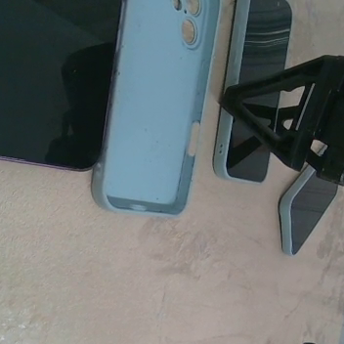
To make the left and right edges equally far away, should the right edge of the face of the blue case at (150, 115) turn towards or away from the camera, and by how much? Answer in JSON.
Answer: {"turn": "towards", "degrees": 47}
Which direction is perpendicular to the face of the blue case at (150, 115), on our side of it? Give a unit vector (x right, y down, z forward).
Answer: [0.77, 0.10, -0.63]
